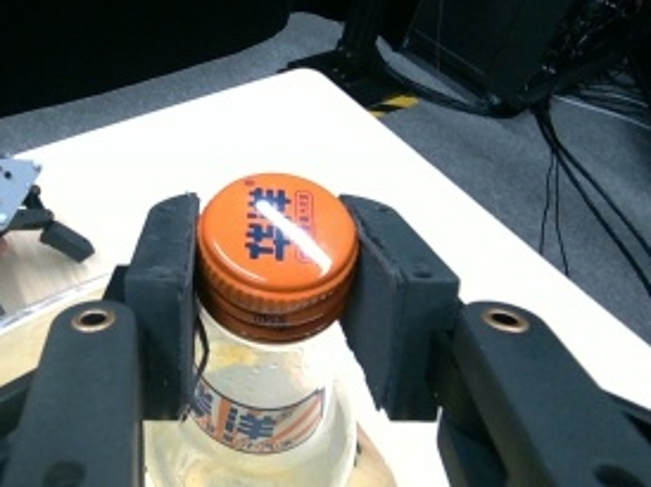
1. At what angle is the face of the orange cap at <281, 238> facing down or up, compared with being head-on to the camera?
up by 40 degrees
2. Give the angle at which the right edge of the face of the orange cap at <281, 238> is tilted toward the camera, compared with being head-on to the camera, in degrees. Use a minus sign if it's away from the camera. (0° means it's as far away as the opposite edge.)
-7
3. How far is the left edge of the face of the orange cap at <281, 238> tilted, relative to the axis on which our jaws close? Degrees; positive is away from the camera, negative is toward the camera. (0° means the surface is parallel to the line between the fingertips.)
0
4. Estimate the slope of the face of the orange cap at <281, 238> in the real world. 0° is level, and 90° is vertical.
3 degrees
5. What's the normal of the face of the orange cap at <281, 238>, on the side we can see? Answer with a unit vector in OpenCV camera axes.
[0.16, -0.64, -0.75]
